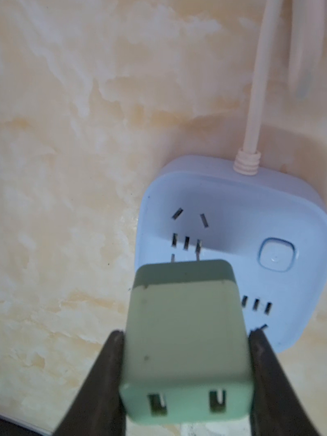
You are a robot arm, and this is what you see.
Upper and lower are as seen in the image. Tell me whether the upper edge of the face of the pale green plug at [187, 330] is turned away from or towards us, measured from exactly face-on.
Away.
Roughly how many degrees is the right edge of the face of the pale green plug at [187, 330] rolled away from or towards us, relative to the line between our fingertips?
Towards by 5 deg.
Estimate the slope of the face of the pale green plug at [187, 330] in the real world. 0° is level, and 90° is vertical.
82 deg.
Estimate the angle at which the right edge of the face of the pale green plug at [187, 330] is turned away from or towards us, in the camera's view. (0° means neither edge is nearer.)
Towards by 5 deg.
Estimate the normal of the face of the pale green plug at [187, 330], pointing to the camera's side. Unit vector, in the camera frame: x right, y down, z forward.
(-0.13, -0.81, -0.58)
